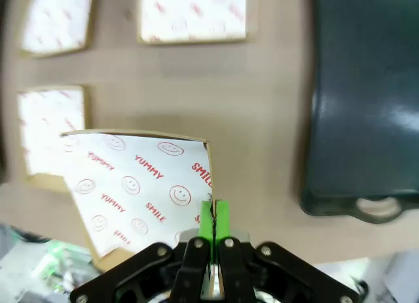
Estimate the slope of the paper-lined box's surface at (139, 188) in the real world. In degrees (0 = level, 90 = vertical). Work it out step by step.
Normal (right, down, forward): [-0.17, 0.40, -0.90]
Up: [-0.06, 0.26, -0.96]
Result: 11°.
